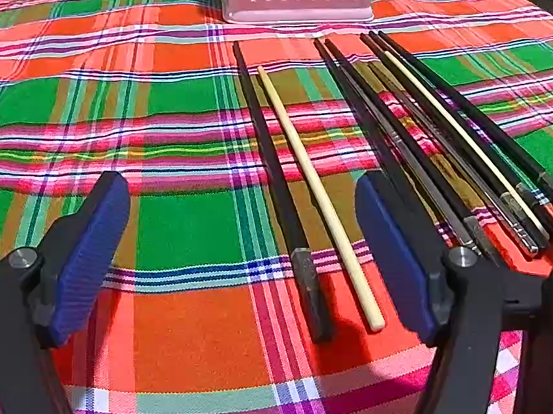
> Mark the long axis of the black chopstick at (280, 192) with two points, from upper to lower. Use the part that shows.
(234, 42) and (326, 341)
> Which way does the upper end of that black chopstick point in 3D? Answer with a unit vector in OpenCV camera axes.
x=-0.21, y=-0.72, z=0.66
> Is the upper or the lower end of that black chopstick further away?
Upper
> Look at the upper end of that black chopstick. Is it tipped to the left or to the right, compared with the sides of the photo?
Left
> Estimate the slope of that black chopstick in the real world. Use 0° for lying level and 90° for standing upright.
1 degree
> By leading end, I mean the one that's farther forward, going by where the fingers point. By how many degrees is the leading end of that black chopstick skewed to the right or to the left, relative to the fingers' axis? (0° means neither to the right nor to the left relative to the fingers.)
Left by 8 degrees
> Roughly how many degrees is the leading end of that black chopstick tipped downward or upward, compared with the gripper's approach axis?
Up by 12 degrees
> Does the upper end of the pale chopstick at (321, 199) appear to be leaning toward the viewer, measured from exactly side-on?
No
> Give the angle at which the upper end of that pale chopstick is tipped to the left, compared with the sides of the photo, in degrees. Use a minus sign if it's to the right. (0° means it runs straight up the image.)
25
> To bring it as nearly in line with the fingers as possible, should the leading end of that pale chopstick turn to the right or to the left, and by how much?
Turn it right by 10 degrees
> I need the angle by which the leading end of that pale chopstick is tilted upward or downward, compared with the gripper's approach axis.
Up by 13 degrees
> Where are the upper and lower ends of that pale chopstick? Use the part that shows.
(259, 66) and (381, 329)
